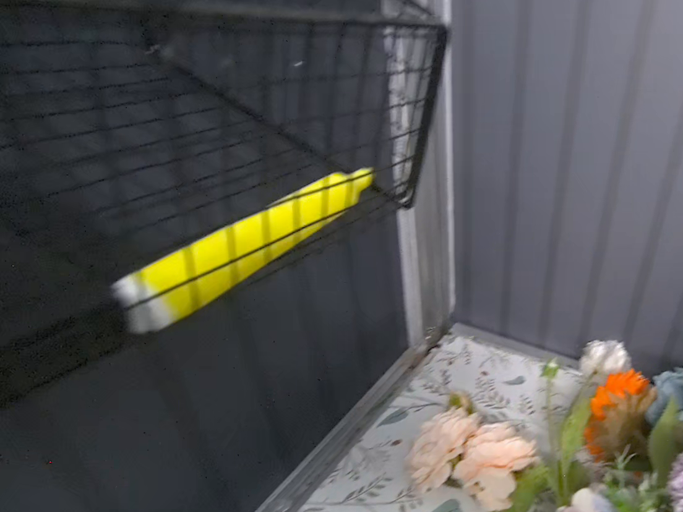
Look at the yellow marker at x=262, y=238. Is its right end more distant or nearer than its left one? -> More distant
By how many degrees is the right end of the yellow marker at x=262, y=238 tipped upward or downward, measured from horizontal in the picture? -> 31 degrees up
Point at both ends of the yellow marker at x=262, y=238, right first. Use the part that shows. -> x=373, y=172 and x=121, y=323
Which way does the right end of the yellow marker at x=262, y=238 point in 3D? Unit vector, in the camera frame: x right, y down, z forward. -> [0.54, -0.48, 0.69]
